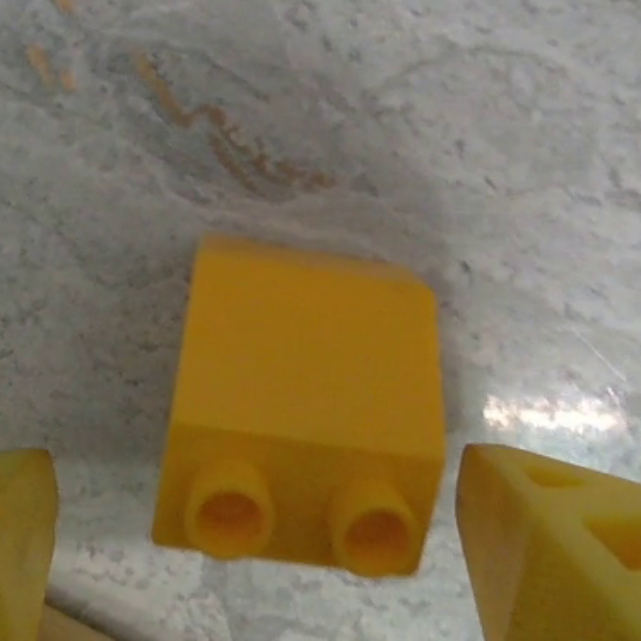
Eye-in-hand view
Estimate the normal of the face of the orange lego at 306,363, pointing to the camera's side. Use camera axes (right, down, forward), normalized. (0.24, -0.54, -0.81)
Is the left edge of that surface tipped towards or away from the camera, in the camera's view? Towards
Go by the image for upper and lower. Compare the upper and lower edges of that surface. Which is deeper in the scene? Upper
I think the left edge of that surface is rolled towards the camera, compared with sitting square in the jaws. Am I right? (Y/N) Y
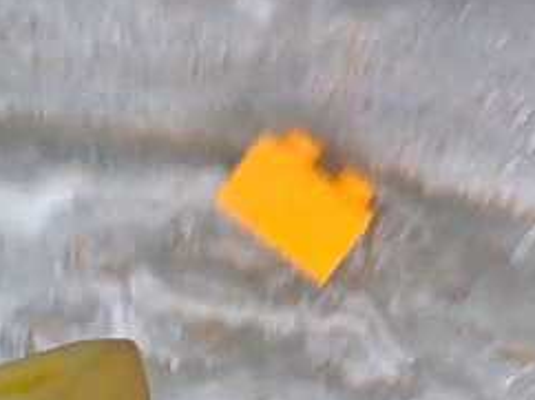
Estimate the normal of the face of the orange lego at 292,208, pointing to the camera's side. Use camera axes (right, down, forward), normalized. (-0.17, 0.06, -0.98)
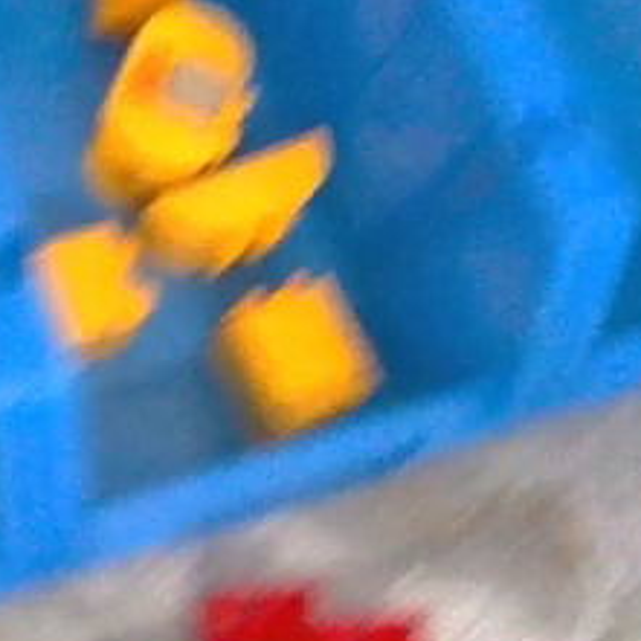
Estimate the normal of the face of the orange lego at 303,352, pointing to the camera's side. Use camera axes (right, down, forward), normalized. (0.34, -0.34, -0.88)
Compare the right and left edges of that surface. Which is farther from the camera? Right
